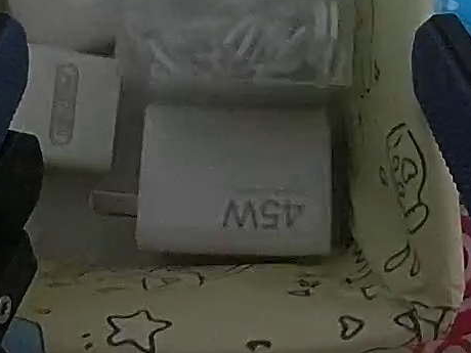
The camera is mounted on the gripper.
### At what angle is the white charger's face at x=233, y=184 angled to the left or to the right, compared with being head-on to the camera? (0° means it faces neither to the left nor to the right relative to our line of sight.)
2° left.

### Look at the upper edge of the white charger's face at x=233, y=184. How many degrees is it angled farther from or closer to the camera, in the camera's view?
4° farther.

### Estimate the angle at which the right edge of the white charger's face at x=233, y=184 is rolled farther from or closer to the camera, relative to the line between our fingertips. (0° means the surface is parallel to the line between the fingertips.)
4° closer.

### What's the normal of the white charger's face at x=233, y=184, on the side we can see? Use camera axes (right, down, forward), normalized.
[-0.03, -0.08, -1.00]

